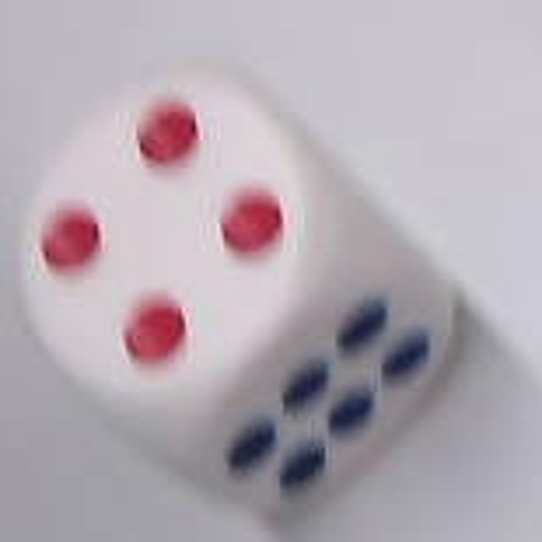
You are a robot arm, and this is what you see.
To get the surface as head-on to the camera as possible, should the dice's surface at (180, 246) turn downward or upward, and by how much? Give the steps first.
Normal (right, down, forward): x=-0.37, y=-0.37, z=-0.85
Result: Turn it 25 degrees down.
